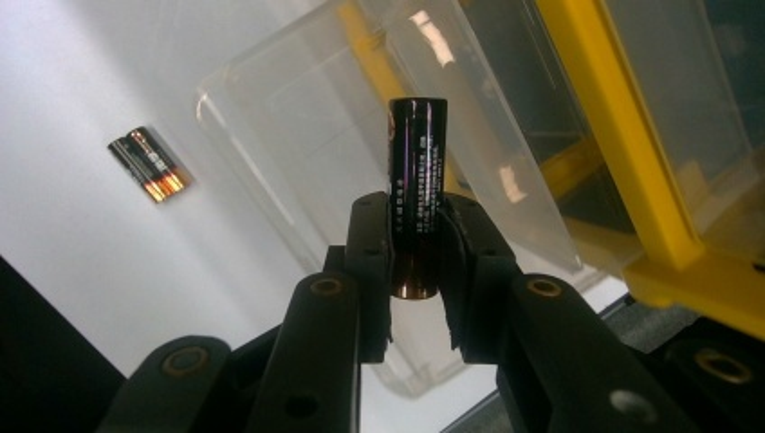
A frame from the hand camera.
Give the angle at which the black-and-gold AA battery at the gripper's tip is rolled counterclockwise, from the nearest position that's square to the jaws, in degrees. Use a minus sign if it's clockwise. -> 1
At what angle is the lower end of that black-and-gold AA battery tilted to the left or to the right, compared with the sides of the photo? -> 0°
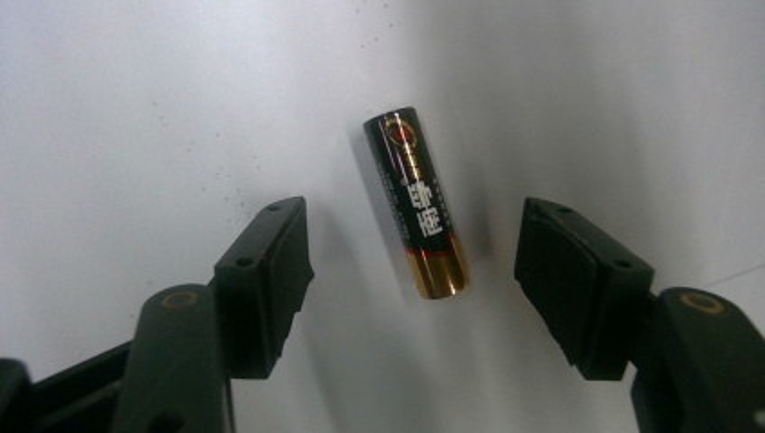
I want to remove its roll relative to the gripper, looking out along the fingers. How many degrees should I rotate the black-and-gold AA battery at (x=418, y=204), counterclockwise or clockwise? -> Turn it clockwise by 21°
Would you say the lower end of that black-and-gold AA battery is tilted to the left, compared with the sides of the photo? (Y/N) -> N
